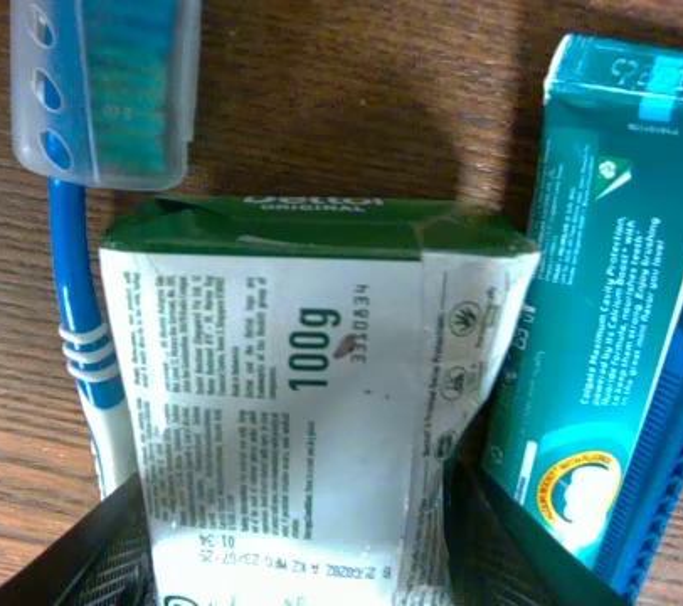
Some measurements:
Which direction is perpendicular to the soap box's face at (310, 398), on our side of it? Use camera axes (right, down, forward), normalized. [0.12, 0.34, -0.93]
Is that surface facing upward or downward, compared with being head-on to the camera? Down.
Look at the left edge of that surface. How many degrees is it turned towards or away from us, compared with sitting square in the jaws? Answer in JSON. {"direction": "towards", "degrees": 2}
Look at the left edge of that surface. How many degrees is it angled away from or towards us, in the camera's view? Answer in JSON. {"direction": "towards", "degrees": 4}
